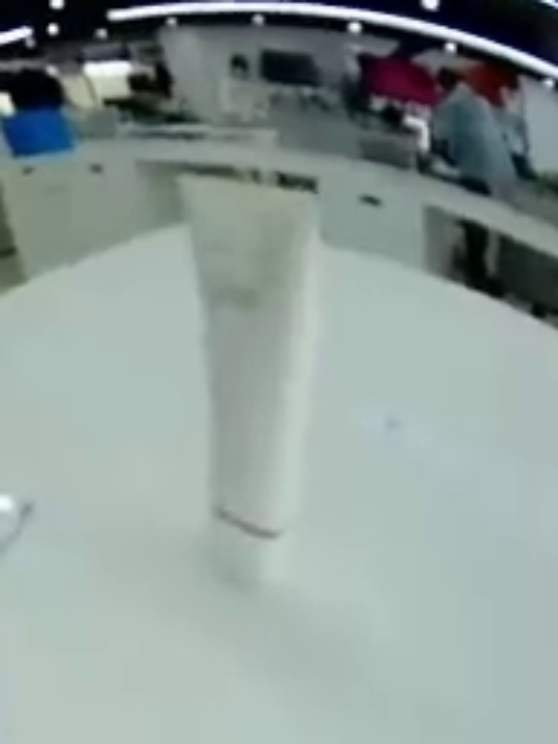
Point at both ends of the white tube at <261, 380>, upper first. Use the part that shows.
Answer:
<246, 180> and <245, 582>
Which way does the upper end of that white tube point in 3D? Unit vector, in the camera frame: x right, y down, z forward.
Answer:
[0.08, -0.93, -0.35]
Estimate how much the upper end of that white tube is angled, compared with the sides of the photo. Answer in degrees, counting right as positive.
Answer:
0
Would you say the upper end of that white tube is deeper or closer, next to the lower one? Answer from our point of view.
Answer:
closer
